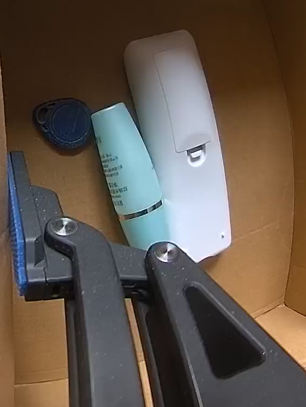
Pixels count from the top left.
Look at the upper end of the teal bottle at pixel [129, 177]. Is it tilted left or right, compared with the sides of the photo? left
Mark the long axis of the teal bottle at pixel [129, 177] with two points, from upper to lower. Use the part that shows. [105, 107] and [149, 248]
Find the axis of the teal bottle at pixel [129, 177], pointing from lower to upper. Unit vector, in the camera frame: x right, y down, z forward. (-0.31, -0.93, -0.21)
